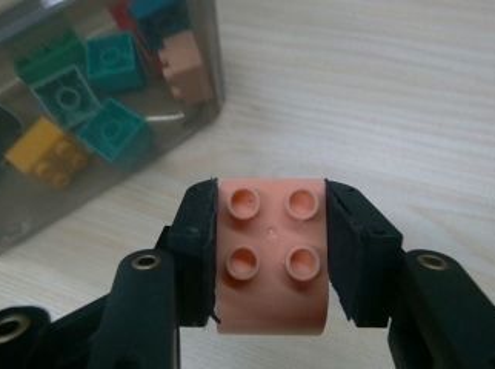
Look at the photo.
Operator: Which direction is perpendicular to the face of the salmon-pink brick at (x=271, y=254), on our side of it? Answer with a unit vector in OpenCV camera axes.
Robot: x=0.00, y=-0.24, z=-0.97
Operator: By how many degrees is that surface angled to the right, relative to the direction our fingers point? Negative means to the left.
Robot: -2
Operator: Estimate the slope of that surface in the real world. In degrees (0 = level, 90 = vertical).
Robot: 9°
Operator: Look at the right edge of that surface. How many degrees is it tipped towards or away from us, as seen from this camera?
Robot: 4° away
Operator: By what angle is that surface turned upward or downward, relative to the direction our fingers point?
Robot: 32° up
